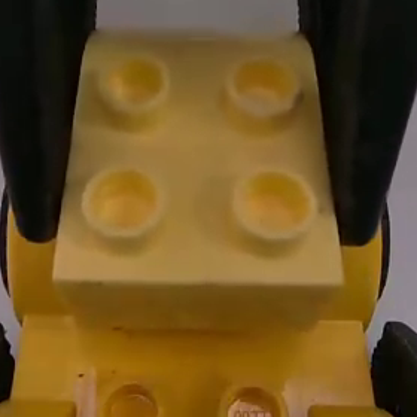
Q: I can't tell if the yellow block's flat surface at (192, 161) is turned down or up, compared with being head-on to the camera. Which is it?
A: Up.
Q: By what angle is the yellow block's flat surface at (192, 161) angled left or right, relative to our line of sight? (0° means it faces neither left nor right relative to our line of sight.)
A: 0°.
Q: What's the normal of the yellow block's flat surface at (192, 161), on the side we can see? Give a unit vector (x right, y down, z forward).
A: (0.02, -0.34, -0.94)
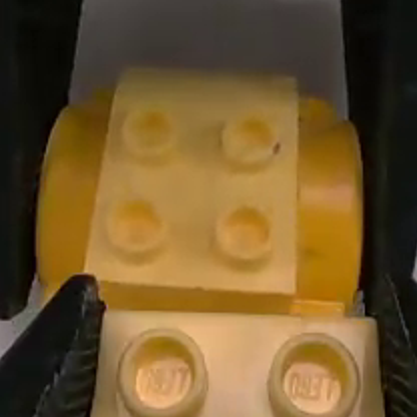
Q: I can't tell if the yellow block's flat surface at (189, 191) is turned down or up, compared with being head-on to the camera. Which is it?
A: Up.
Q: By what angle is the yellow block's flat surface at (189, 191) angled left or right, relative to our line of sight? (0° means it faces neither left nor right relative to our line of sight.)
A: Right by 1°.
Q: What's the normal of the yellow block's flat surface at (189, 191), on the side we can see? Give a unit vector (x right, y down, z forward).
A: (0.04, -0.45, -0.89)
